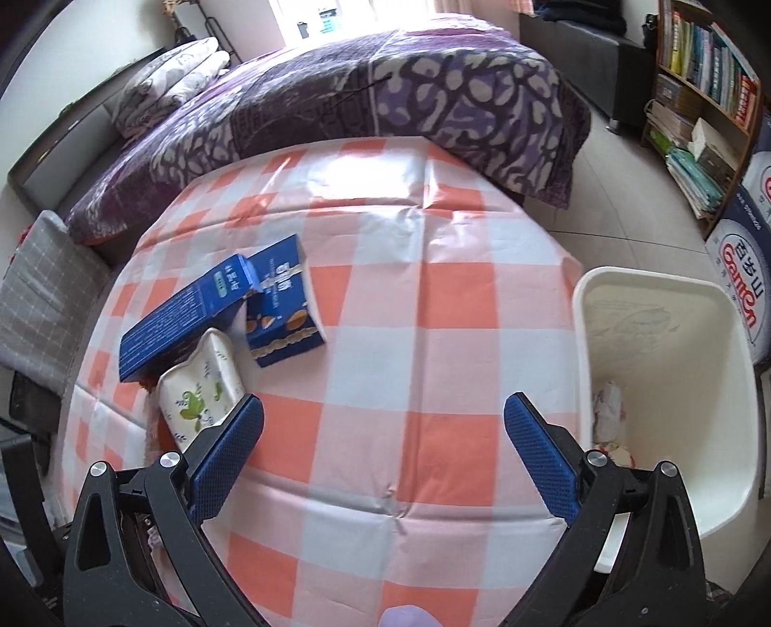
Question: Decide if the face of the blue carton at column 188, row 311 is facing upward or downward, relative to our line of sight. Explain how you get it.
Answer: Normal (right, down, forward): (-0.06, -0.55, -0.83)
Result: Upward

